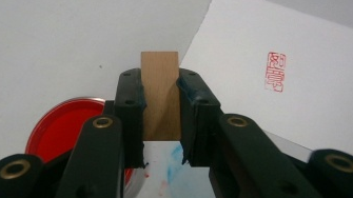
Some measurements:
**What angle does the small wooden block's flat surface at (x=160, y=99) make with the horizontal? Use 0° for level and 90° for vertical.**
21°

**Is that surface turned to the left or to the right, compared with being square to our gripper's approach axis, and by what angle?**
2° right

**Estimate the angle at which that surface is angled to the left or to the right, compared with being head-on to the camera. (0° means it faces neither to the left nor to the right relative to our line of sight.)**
6° right

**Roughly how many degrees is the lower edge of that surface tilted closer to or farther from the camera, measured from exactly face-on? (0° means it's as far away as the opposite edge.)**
1° farther

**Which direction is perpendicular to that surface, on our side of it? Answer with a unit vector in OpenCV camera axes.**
(0.17, 0.02, -0.99)

